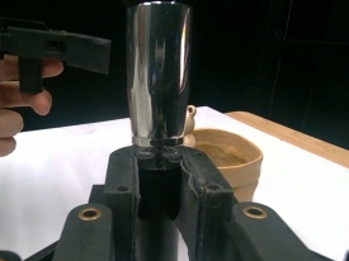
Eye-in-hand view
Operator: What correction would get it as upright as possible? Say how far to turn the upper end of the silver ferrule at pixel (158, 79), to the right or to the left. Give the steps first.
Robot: Ends: upper (158, 1); lower (159, 148)
Axis, lower to upper (right, down, forward): x=0.00, y=-0.99, z=-0.17
Up: x=0.05, y=-0.92, z=-0.38
Result: Turn it right by 2 degrees.
